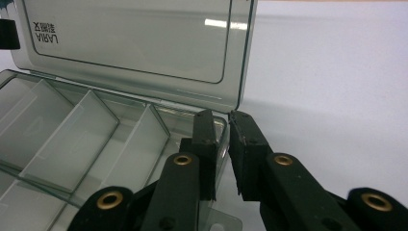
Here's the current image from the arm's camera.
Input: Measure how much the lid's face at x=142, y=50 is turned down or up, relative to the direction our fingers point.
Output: down by 2°
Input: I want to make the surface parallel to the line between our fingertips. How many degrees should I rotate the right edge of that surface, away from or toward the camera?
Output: turn it away from the camera by 18°
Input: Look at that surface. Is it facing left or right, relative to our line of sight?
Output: left
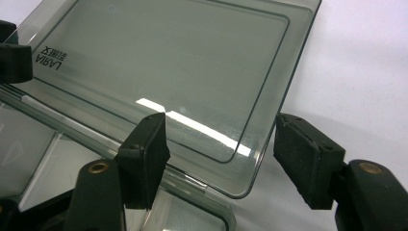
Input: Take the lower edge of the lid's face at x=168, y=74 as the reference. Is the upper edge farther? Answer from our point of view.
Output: yes
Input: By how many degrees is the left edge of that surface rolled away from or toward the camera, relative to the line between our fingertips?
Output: away by 12°
